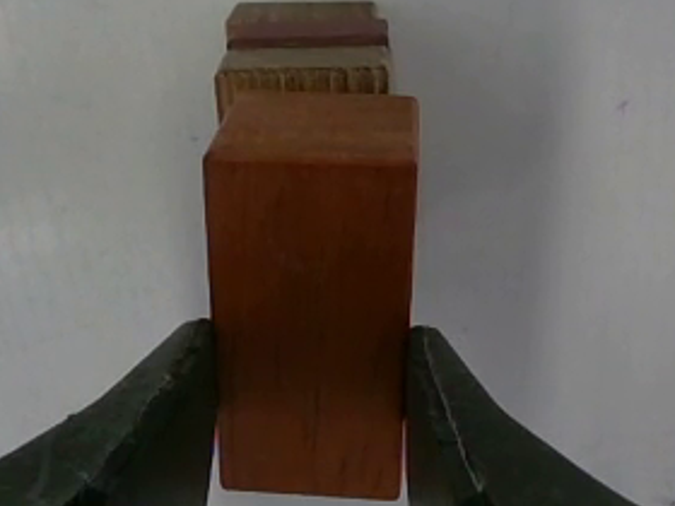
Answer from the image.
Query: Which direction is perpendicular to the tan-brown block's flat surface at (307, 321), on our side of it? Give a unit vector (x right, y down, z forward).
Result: [-0.05, 0.43, -0.90]
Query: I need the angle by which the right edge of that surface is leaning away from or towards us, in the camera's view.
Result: 5 deg towards
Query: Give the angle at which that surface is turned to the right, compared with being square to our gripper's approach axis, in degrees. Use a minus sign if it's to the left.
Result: -2
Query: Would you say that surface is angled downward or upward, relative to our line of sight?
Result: down
